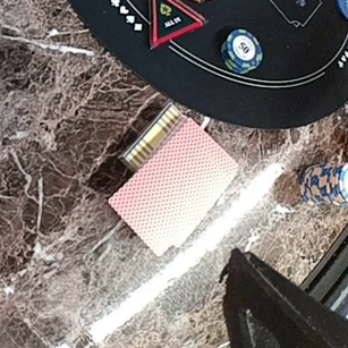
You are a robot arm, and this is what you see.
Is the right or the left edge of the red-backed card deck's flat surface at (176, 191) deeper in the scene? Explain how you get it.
Normal (right, down, forward): (0.38, -0.05, -0.92)
Result: Right.

